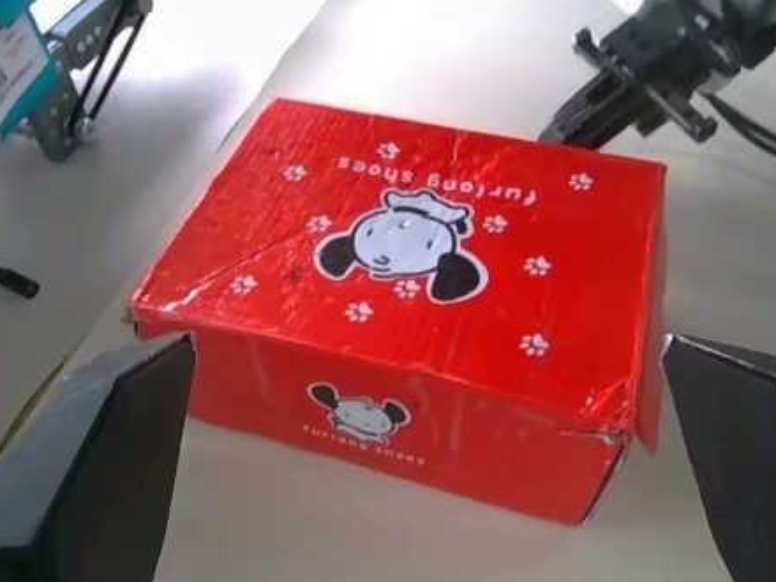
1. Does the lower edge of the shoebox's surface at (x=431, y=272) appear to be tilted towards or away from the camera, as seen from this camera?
towards the camera
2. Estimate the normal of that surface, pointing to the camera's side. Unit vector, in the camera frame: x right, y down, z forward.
(-0.02, -0.64, -0.77)
